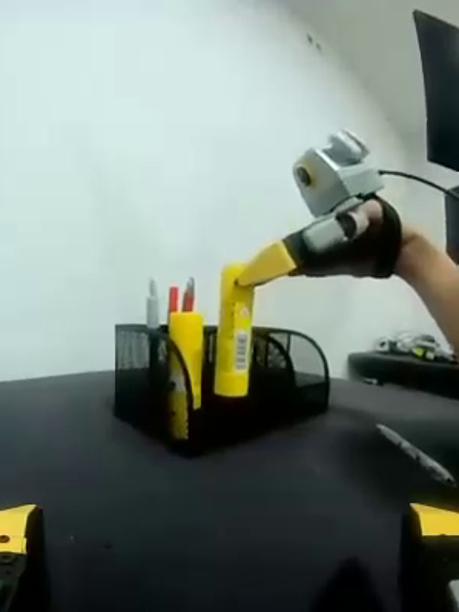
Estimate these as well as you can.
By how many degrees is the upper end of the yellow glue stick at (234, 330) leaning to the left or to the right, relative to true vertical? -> Left by 1 deg.
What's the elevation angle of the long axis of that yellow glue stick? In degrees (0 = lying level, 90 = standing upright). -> 87 deg.
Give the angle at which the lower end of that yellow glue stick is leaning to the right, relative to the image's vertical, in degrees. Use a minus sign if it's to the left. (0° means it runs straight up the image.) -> -1
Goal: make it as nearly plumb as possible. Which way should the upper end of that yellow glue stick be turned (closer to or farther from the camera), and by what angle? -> Turn it farther from the camera by 3 deg.
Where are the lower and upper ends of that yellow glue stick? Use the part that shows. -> (232, 396) and (234, 264)
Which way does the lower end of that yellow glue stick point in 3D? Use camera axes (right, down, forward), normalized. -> [-0.01, 1.00, 0.01]
